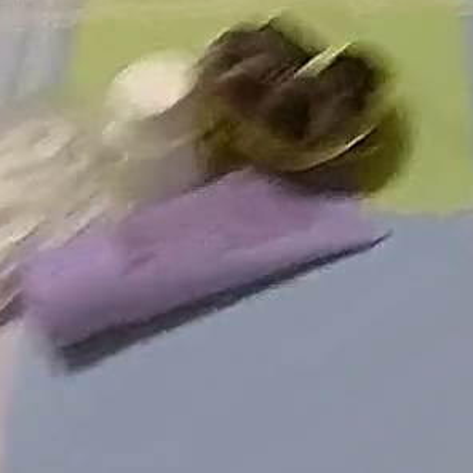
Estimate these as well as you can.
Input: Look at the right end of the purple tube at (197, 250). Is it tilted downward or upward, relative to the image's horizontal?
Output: Up
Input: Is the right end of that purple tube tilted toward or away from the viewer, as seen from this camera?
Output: Away
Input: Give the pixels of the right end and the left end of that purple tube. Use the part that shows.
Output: (374, 197) and (21, 304)
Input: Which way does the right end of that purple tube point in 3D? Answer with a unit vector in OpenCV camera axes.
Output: (0.90, -0.27, 0.34)
